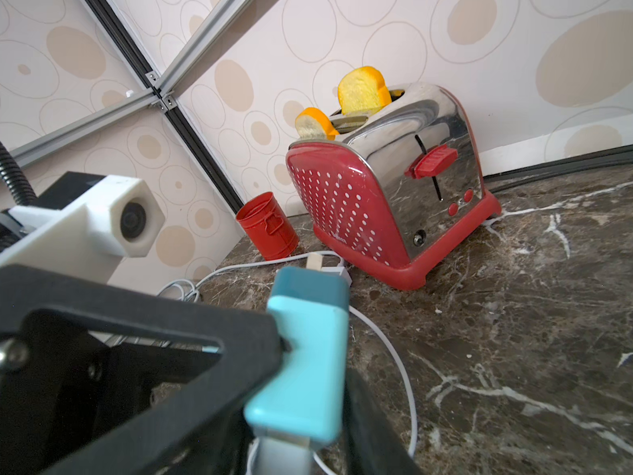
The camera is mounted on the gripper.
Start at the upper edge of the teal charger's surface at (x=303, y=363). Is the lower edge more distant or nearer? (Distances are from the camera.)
Nearer.
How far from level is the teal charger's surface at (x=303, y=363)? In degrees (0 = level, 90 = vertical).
41 deg.
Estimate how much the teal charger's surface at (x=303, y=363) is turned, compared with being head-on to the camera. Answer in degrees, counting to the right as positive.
6
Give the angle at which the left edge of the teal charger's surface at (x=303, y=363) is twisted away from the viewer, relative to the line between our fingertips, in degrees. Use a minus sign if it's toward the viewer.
-4
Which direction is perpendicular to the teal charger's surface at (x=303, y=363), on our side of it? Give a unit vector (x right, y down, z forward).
x=0.14, y=-0.57, z=-0.81
